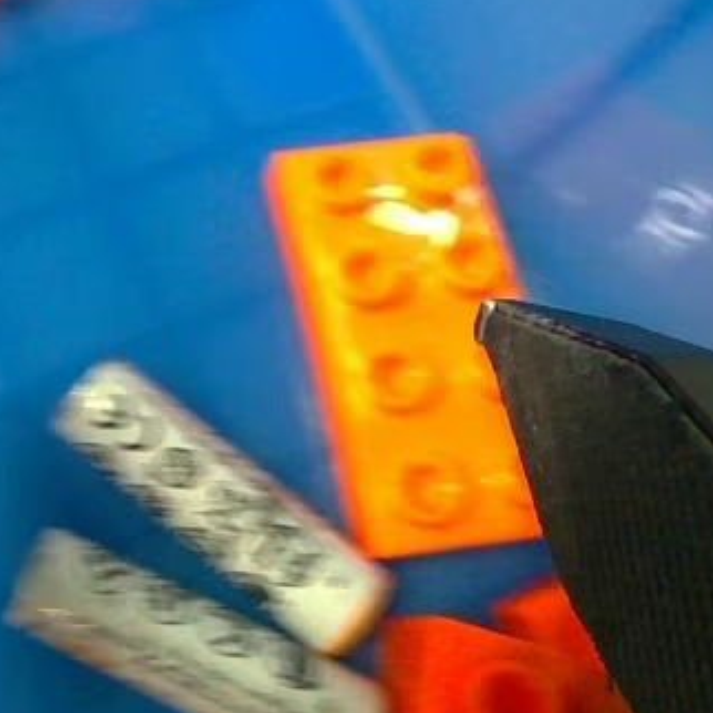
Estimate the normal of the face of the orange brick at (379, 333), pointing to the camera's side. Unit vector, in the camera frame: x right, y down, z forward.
x=0.23, y=-0.29, z=-0.93

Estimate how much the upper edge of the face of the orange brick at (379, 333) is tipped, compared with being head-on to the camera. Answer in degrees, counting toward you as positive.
-19

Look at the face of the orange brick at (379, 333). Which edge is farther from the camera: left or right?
right

